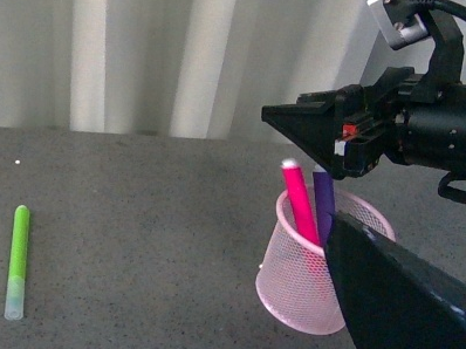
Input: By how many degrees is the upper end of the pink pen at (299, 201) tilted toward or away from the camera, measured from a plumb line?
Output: 14 deg away from the camera
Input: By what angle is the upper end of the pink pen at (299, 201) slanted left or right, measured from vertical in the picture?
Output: 15 deg left
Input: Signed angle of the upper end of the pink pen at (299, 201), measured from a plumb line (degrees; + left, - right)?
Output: 31
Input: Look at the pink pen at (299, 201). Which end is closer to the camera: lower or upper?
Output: The upper end
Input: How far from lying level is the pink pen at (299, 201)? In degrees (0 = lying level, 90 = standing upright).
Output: 57 deg
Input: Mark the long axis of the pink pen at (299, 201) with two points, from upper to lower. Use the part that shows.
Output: (288, 159) and (311, 246)
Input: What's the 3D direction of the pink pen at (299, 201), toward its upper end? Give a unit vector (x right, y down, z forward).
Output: [-0.24, -0.95, -0.21]
